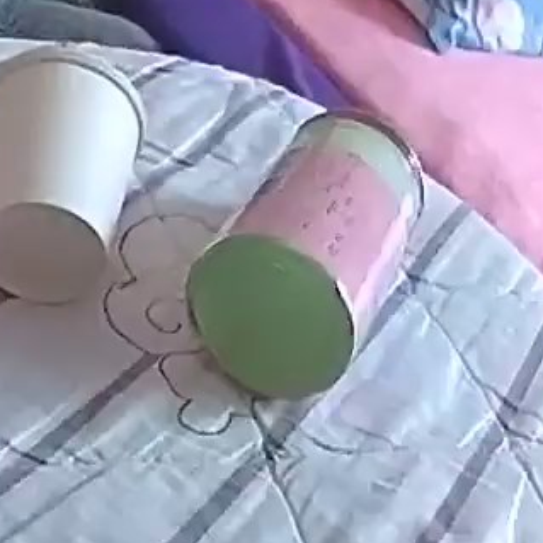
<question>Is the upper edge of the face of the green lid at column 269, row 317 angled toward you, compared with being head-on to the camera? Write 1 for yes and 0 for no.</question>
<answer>1</answer>
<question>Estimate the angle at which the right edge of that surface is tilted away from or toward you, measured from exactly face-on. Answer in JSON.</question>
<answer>{"direction": "toward", "degrees": 18}</answer>
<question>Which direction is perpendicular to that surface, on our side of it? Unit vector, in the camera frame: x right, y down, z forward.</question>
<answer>x=-0.27, y=0.42, z=-0.87</answer>
